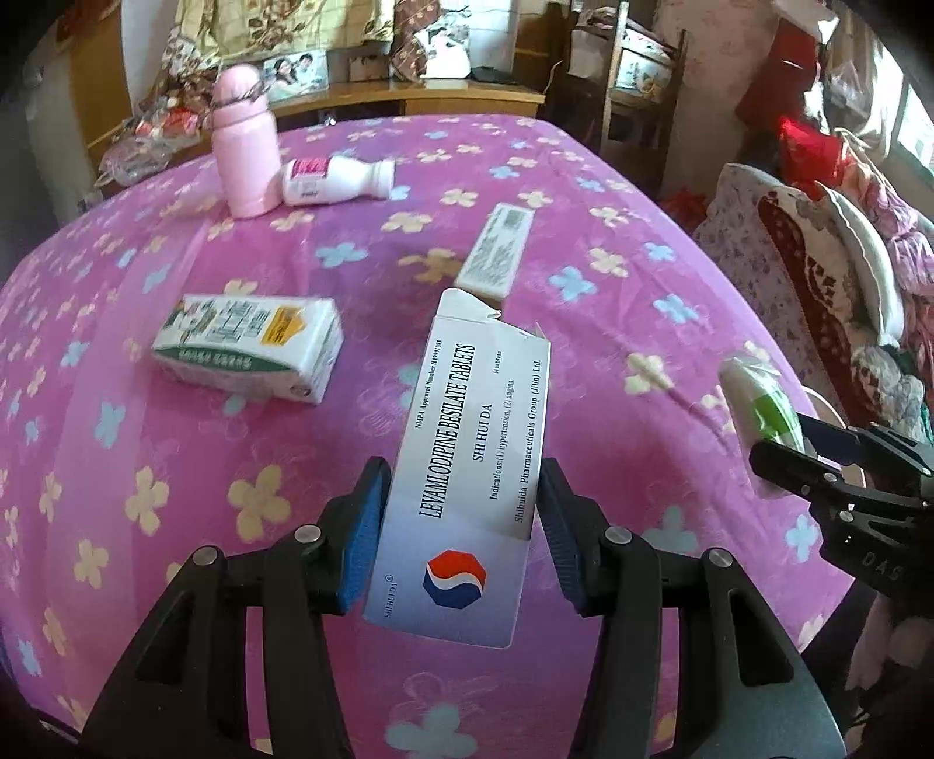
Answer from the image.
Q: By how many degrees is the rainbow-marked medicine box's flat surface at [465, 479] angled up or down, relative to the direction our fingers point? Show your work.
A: Normal (right, down, forward): [0.09, -0.44, -0.89]
Fingers: [-0.02, -0.26, 0.97]
Result: 41° up
